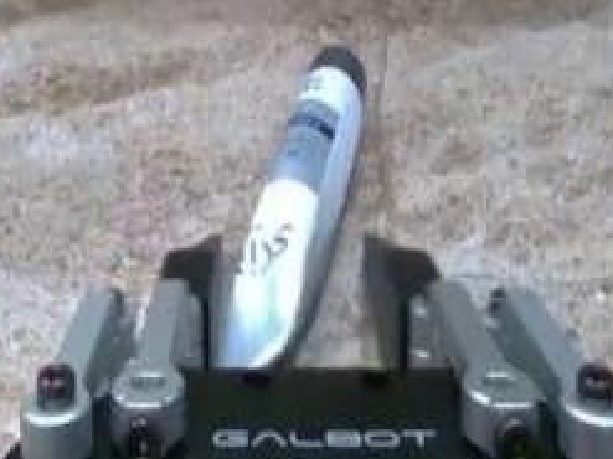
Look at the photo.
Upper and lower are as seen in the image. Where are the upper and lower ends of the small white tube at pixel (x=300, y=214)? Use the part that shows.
(x=348, y=50) and (x=250, y=385)
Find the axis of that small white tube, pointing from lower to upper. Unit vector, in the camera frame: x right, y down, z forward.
(0.24, -0.63, 0.74)
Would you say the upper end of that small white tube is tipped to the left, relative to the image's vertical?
no
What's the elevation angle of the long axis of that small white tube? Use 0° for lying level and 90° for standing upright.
76°
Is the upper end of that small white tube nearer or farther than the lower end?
farther
